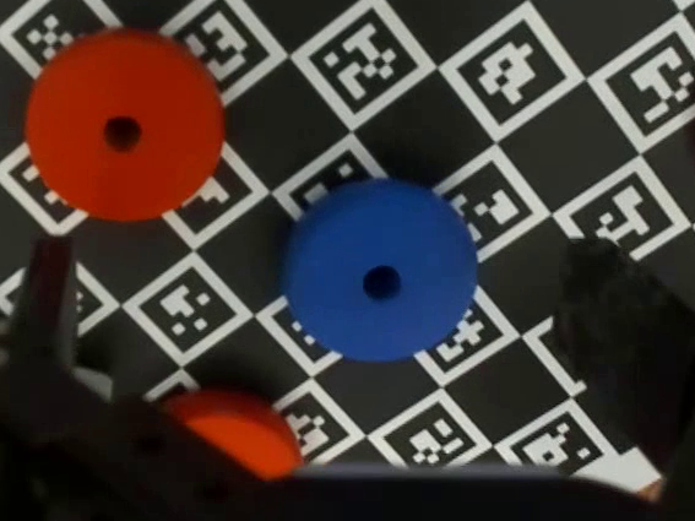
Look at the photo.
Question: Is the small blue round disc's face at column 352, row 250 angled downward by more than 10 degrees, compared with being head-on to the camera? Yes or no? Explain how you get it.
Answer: Normal (right, down, forward): [0.17, 0.42, -0.89]
Result: Yes

